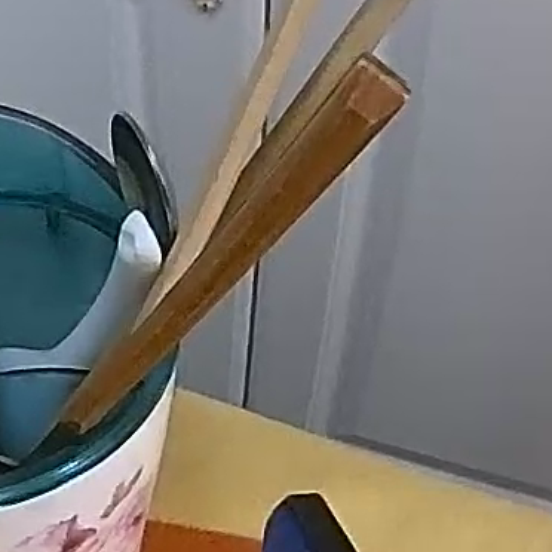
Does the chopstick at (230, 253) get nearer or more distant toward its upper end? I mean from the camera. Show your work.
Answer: Ends: upper (390, 70); lower (63, 432)
Axis, lower to upper (right, down, forward): x=0.57, y=-0.58, z=-0.58
Result: nearer
